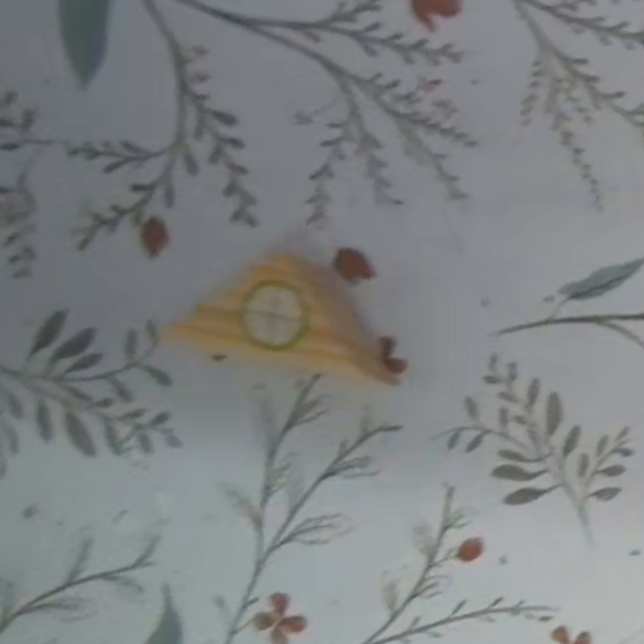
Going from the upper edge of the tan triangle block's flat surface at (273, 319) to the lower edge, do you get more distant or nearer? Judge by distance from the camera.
nearer
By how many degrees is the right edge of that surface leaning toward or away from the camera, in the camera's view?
toward by 41 degrees
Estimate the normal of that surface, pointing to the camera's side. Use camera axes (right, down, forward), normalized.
(-0.62, -0.20, -0.76)
